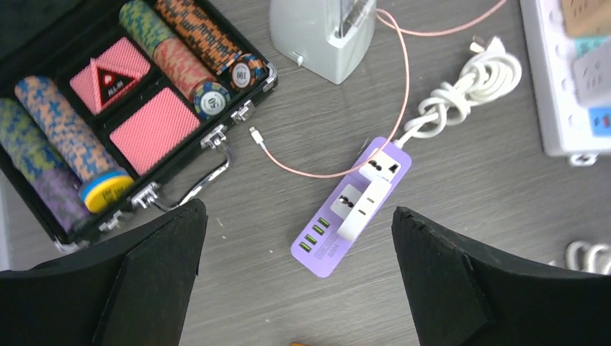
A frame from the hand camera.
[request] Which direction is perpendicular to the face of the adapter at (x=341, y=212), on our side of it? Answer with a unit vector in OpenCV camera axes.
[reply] (-0.05, -0.19, -0.98)
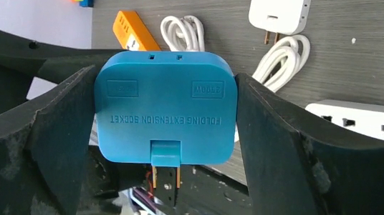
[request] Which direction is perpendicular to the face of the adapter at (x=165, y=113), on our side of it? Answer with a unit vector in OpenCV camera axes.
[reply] (-0.03, 0.46, -0.89)
